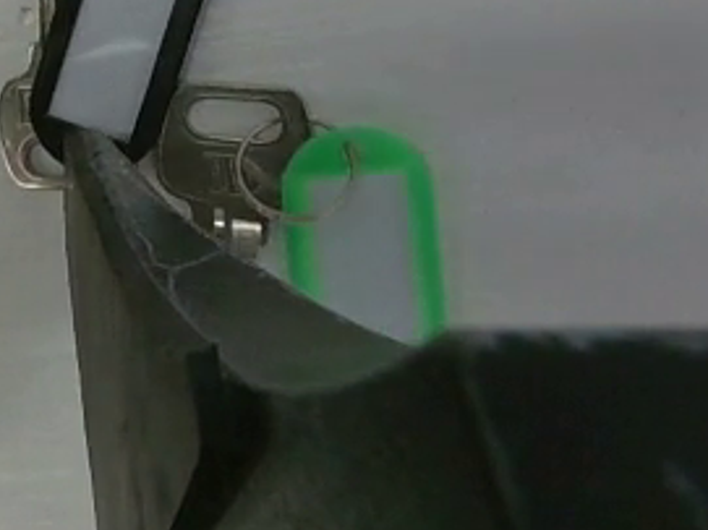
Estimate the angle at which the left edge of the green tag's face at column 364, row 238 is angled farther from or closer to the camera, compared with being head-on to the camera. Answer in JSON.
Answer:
{"direction": "closer", "degrees": 3}
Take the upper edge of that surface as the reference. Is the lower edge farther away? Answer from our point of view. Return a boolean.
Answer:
True
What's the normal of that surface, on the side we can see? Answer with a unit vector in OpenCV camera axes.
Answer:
[0.03, 0.34, -0.94]
